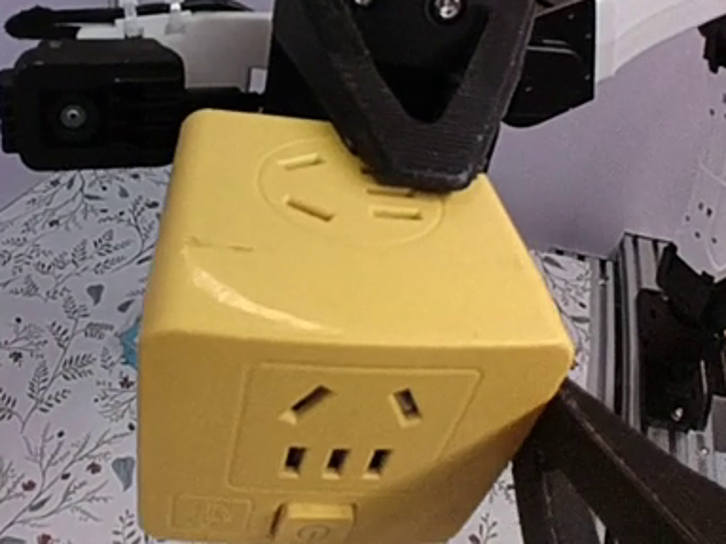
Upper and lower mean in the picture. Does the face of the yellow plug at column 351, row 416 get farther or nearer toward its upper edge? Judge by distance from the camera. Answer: Nearer.
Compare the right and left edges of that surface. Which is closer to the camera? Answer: Left.
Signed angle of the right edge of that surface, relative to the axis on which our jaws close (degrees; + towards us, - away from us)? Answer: 1
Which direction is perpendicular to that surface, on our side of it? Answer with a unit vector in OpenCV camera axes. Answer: x=0.15, y=0.61, z=-0.78
